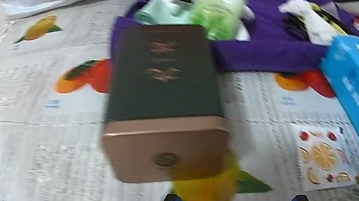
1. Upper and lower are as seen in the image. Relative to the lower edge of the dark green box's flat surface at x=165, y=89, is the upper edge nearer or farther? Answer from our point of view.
Farther.
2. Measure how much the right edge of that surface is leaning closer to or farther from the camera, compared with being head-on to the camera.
3° closer to the camera.
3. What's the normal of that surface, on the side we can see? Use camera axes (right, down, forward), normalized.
(0.01, -0.67, -0.74)
